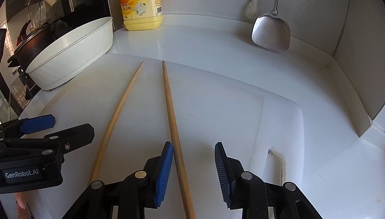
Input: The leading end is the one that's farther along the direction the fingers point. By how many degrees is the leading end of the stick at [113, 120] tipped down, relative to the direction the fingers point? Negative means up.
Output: -35
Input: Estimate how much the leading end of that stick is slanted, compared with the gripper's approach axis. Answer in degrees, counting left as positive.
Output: -4
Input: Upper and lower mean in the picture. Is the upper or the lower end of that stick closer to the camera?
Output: lower
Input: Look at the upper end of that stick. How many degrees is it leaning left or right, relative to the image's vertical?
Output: 23 degrees right
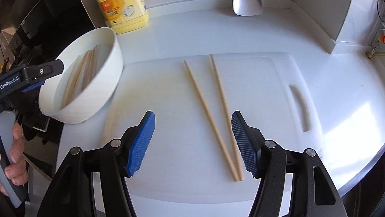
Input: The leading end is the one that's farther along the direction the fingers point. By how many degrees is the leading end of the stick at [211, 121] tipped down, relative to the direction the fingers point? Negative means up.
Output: -35
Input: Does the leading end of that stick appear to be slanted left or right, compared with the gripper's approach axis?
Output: left
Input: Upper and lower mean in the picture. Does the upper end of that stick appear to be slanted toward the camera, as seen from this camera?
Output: nope
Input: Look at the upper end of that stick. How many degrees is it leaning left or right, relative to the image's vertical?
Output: 24 degrees left
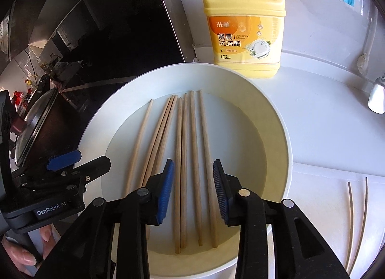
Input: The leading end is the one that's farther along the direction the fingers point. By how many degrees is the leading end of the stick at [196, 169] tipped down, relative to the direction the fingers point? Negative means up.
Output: -44
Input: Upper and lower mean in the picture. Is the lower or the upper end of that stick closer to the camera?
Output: lower
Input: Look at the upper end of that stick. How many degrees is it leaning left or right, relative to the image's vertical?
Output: 3 degrees left
